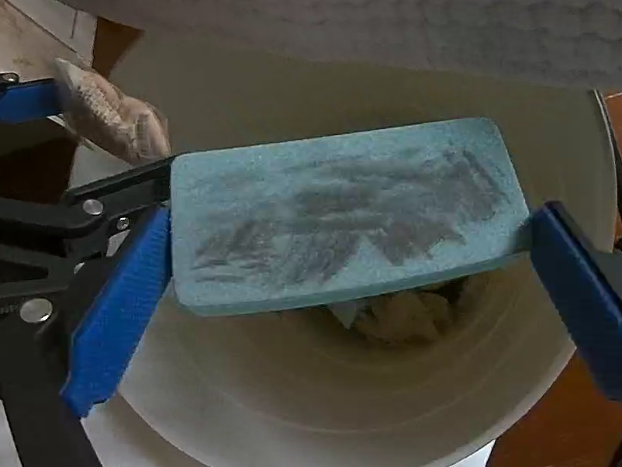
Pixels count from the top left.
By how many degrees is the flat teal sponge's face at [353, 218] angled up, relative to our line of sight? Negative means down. 18
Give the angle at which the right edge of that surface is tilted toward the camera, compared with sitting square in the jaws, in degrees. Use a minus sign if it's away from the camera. -2
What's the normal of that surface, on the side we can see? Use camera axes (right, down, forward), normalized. x=-0.06, y=-0.28, z=-0.96
